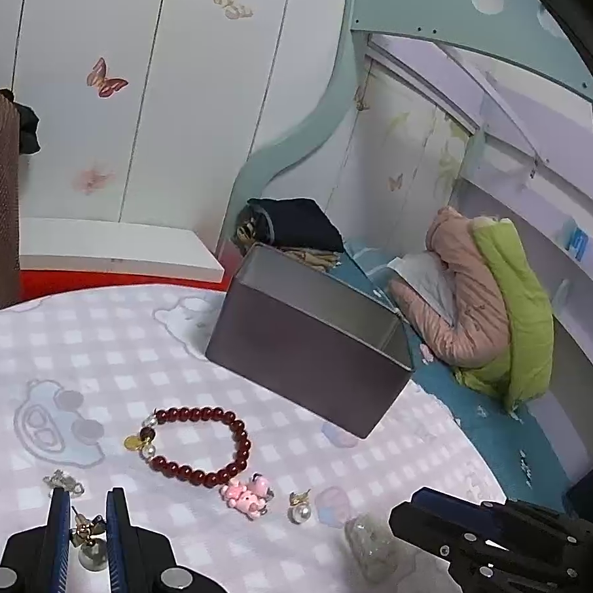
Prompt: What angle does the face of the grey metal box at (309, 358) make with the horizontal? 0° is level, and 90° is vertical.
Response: 89°

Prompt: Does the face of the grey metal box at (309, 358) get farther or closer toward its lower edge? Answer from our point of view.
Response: farther

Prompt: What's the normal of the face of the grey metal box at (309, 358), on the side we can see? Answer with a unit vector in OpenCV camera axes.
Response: [-0.10, 0.37, -0.92]

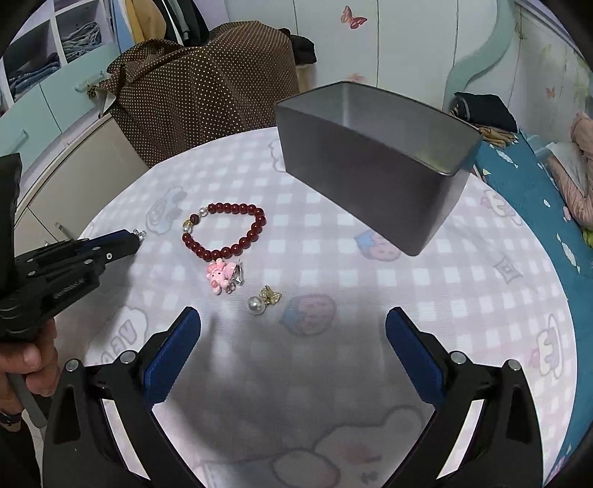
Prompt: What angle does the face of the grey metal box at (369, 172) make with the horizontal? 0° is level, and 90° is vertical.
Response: 90°

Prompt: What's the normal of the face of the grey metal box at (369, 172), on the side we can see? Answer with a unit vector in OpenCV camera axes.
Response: [-0.76, 0.57, -0.31]

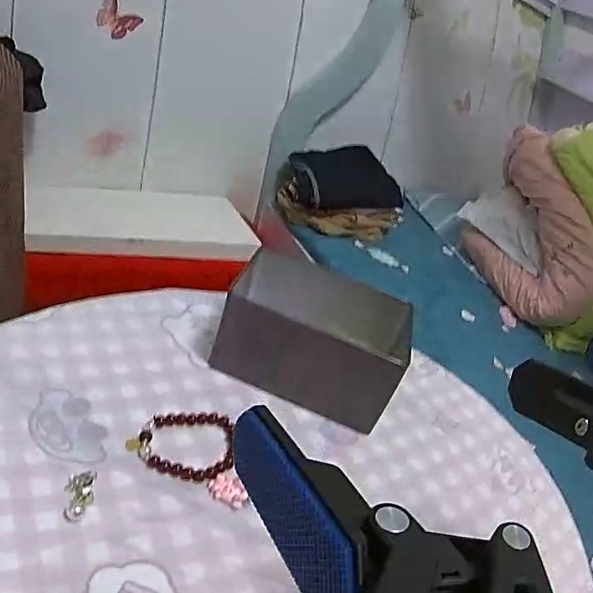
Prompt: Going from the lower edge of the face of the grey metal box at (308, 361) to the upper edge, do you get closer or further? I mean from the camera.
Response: closer

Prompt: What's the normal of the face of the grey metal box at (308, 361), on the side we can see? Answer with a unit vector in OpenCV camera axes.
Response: [-0.21, 0.43, -0.88]

